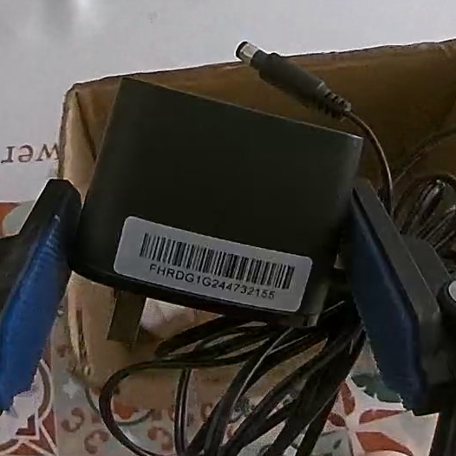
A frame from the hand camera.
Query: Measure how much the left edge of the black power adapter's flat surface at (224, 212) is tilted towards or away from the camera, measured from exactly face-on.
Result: Towards the camera by 6°.
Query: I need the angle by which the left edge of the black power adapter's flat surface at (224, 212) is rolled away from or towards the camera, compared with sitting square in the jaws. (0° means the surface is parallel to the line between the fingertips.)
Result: Towards the camera by 3°.
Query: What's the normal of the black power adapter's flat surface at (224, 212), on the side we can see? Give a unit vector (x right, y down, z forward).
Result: [0.11, 0.04, -0.99]
